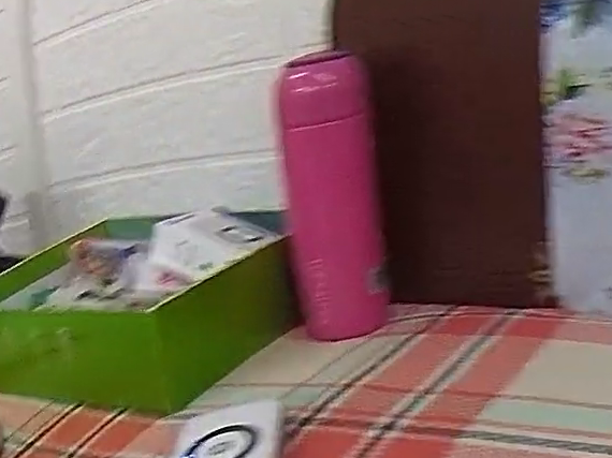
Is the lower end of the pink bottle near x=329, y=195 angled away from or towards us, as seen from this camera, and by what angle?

Away from us by 13°

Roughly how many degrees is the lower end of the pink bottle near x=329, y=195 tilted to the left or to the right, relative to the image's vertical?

To the right by 6°

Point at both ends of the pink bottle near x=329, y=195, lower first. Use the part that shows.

x=349, y=339 and x=318, y=52

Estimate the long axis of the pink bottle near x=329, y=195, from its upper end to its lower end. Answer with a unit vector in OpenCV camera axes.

(0.17, 0.95, 0.24)

